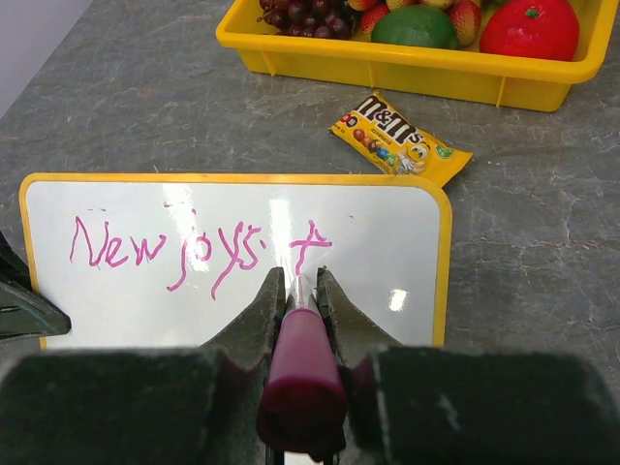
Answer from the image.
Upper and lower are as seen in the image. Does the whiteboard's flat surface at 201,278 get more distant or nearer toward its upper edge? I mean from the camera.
nearer
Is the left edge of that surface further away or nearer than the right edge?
further away
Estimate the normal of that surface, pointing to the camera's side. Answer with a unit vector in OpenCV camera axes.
x=-0.33, y=0.16, z=-0.93
